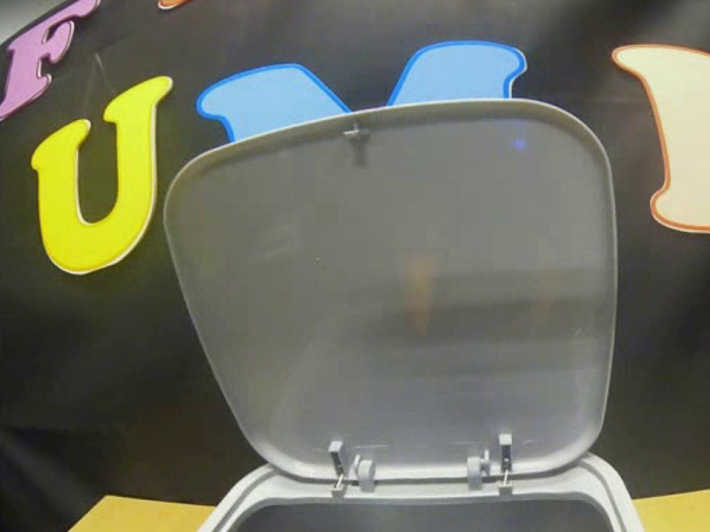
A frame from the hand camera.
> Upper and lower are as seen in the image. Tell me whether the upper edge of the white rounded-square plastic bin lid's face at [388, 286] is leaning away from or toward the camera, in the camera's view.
Toward.
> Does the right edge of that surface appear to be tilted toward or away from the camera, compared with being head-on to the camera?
Toward.
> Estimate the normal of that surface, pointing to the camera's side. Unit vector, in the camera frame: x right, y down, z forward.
x=-0.24, y=0.24, z=-0.94
